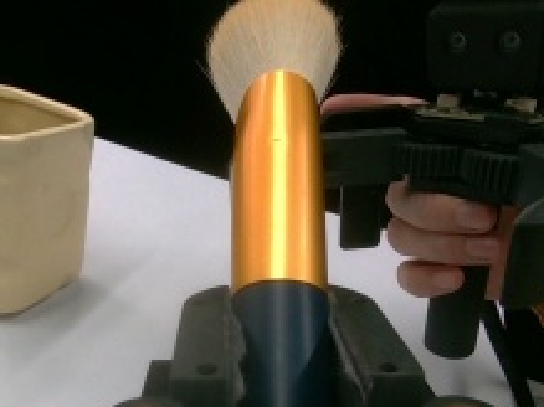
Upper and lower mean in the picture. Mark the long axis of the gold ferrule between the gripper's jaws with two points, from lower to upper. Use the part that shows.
(x=279, y=290) and (x=278, y=70)
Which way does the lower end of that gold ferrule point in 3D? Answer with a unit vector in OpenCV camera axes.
[0.00, 0.86, -0.50]
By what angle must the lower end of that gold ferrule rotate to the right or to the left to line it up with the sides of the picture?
0 degrees
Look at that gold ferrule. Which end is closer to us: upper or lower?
Lower
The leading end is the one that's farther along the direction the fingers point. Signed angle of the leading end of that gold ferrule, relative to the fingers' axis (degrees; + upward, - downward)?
52
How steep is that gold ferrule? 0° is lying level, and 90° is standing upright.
38 degrees
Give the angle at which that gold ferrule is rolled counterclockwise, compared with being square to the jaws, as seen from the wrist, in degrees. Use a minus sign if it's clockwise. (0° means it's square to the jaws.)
-2
